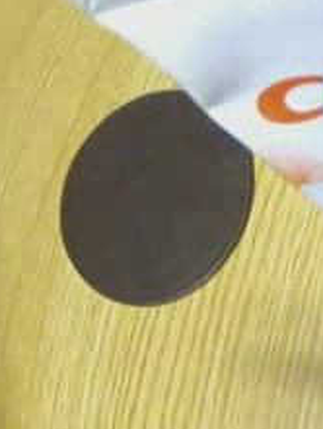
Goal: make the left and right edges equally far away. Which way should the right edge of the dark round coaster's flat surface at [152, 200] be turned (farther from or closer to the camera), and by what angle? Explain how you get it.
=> Normal (right, down, forward): (-0.55, -0.25, -0.79)
Result: turn it farther from the camera by 36°
